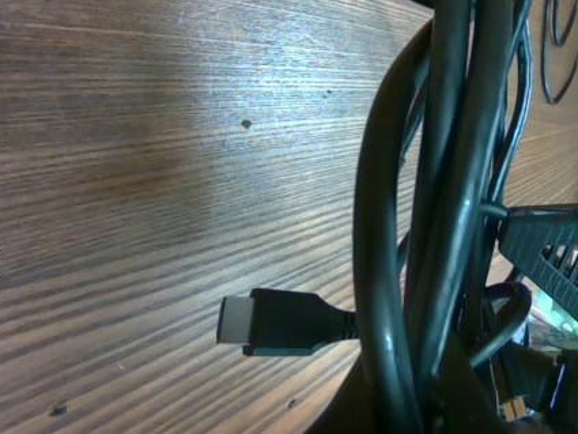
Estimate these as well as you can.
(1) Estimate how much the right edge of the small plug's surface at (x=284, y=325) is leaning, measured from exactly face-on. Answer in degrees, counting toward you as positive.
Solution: -16
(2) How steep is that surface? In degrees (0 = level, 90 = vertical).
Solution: 32°
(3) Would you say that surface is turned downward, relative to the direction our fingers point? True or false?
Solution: False
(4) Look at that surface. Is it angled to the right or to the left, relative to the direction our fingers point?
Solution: Right
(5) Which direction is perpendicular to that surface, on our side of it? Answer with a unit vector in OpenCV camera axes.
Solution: x=0.27, y=-0.03, z=-0.96
